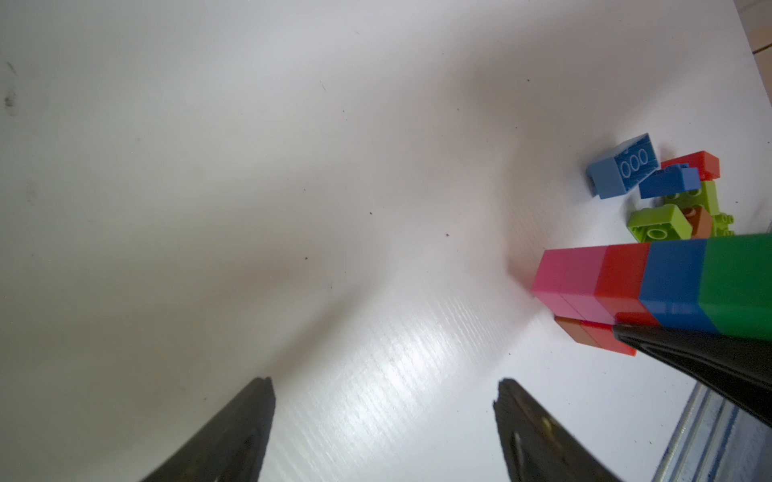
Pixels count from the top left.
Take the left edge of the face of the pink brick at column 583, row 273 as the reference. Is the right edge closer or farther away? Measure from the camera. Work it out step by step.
Normal (right, down, forward): x=-0.77, y=-0.54, z=-0.34
Result: closer
